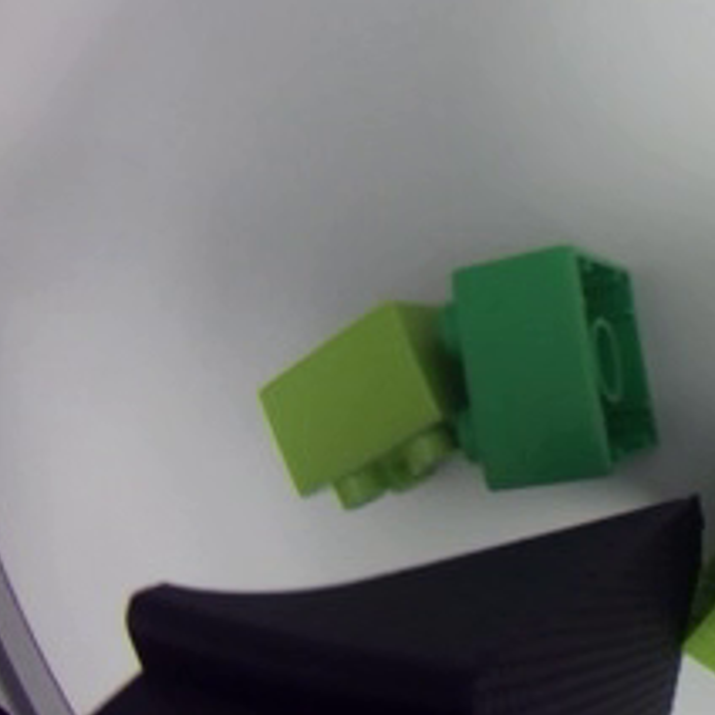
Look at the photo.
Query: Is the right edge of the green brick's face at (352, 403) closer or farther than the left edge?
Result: closer
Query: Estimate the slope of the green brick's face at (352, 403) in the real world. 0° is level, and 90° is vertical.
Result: 1°
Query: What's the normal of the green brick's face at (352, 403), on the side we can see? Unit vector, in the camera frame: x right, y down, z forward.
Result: x=-0.57, y=0.02, z=-0.82
